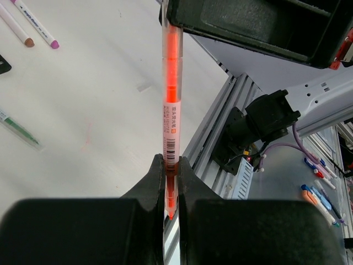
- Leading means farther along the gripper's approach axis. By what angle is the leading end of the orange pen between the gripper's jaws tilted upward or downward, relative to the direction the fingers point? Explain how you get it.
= Ends: upper (173, 0); lower (171, 218)
Axis, lower to upper (right, down, forward): (0.02, -0.90, -0.43)
Fingers: (0.01, -0.75, 0.66)
Result: 67 degrees upward
